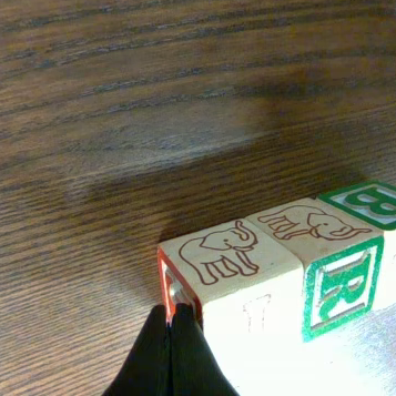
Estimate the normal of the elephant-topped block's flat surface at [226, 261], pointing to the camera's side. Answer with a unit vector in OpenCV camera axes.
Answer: [-0.04, -0.88, -0.46]
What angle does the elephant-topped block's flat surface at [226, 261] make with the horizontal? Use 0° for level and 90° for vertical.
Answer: 87 deg
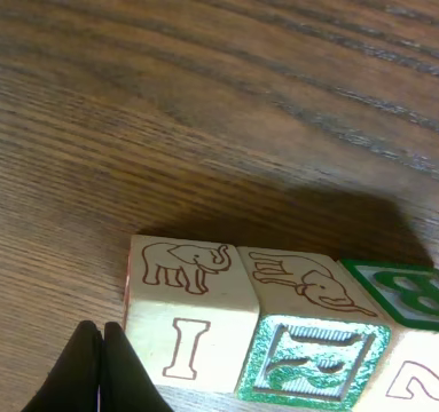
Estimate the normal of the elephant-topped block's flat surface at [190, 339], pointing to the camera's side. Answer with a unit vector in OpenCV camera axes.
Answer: [0.19, 0.37, -0.91]
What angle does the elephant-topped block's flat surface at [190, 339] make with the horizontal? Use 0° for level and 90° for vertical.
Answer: 2 deg
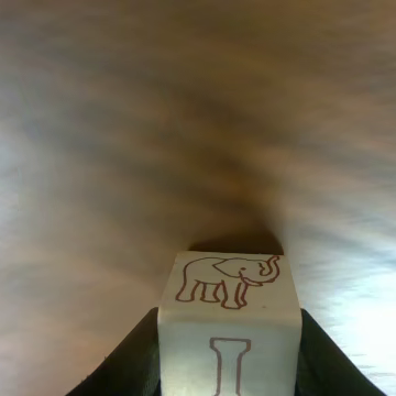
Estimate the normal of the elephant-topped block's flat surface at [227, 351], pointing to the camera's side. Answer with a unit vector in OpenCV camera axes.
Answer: [-0.08, 0.28, -0.96]
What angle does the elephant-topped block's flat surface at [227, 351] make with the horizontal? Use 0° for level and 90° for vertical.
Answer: 7 deg
